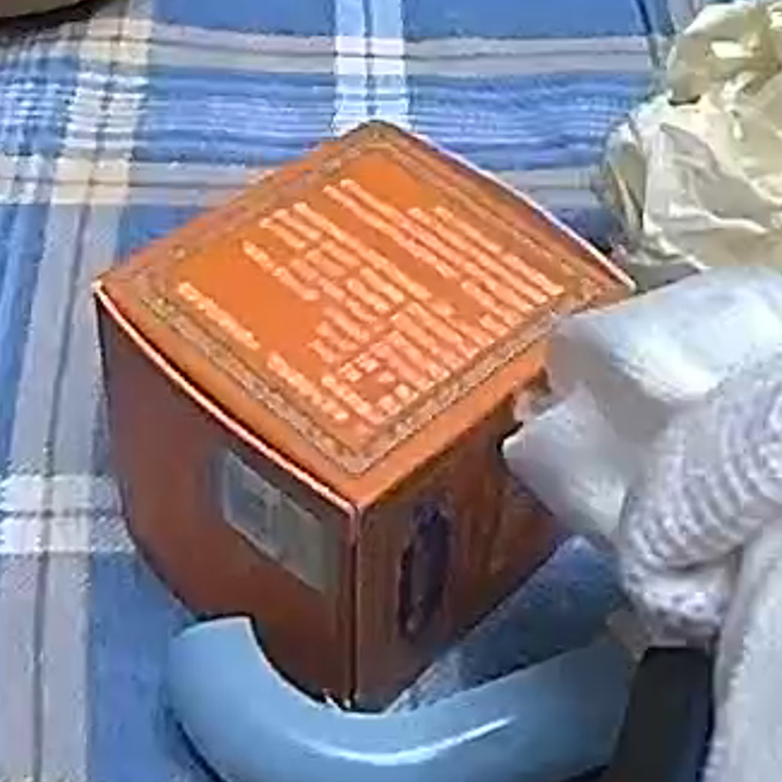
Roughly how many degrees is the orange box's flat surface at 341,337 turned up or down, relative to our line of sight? up by 43°
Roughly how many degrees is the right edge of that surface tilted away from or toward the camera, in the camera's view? away by 3°
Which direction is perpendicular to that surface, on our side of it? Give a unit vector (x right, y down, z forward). (0.06, -0.66, -0.75)
